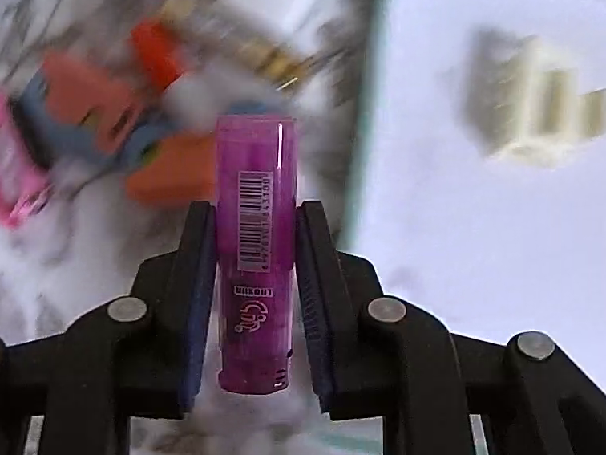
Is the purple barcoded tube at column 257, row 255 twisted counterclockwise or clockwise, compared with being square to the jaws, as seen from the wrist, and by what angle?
1 degree clockwise
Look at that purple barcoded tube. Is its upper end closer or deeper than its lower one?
closer
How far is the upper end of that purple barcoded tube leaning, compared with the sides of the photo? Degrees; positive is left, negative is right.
-2
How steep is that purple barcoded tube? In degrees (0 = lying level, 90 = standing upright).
24 degrees
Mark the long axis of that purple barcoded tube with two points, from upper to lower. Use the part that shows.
column 261, row 115 and column 252, row 394
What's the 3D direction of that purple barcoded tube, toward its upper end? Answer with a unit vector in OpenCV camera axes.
(0.04, -0.95, -0.31)
